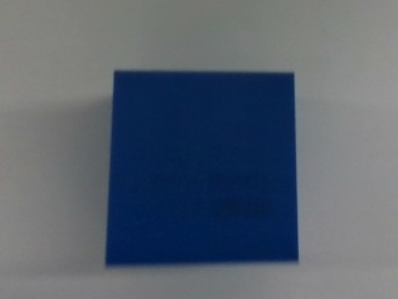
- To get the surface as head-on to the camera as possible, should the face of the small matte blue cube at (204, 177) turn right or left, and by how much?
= Turn it 1 degree left.
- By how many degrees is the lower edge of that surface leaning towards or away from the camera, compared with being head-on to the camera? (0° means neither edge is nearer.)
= 1 degree towards the camera.
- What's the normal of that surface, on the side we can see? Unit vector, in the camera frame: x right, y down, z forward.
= [0.00, -0.06, -1.00]
